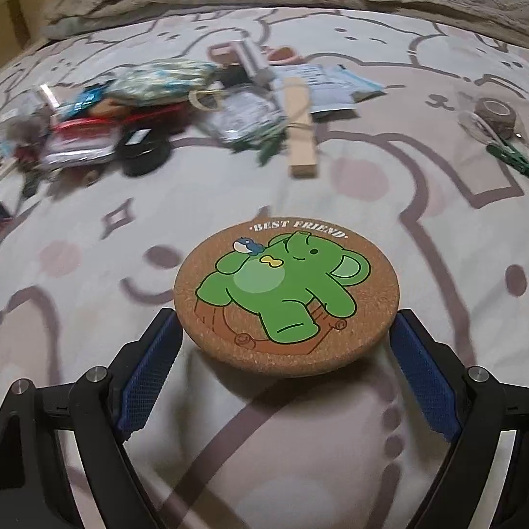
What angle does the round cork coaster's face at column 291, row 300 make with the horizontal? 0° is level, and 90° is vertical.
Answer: 12 deg
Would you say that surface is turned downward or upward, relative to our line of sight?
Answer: up
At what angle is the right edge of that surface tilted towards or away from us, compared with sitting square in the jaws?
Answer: 0 deg
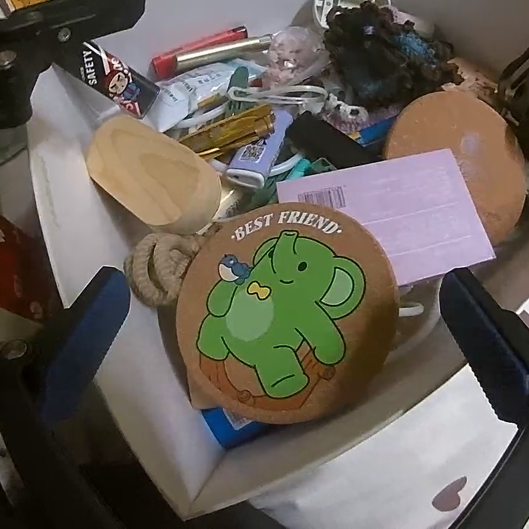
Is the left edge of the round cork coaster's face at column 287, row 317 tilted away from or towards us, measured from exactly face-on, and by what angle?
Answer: 18 deg away
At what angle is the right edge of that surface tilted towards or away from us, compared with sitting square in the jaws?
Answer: 18 deg towards
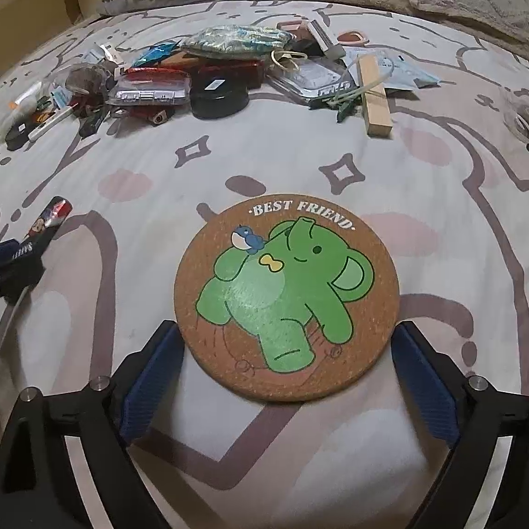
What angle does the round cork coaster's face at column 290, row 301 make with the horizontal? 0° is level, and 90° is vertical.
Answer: 2 deg
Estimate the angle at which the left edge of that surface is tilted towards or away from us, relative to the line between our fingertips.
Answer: 1 deg towards
